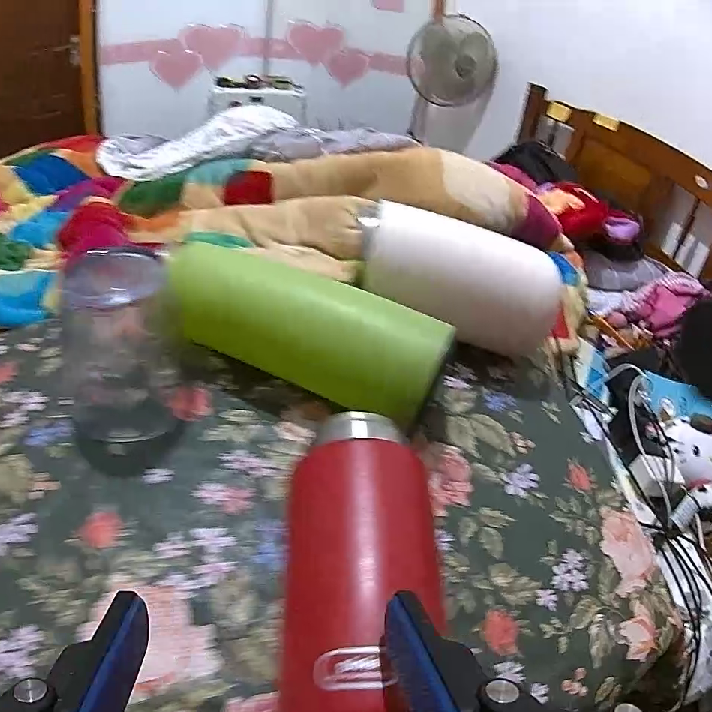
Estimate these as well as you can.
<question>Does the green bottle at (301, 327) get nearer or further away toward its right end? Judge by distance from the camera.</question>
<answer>Nearer</answer>
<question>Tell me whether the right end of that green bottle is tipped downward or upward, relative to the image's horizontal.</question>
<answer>Down</answer>
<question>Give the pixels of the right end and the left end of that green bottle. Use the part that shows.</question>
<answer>(437, 387) and (161, 278)</answer>
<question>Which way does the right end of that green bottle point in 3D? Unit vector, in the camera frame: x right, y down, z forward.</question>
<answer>(0.90, 0.39, -0.22)</answer>
